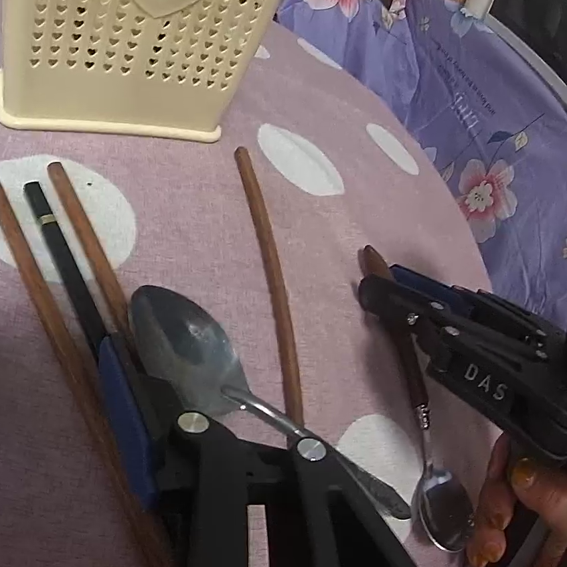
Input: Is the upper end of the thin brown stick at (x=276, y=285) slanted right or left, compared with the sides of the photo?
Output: Left
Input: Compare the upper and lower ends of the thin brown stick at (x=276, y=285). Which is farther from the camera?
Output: Upper
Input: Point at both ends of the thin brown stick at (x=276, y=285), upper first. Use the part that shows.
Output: (x=239, y=147) and (x=295, y=426)
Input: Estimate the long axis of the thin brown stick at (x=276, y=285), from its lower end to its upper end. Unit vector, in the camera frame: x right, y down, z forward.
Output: [-0.20, -0.84, 0.51]
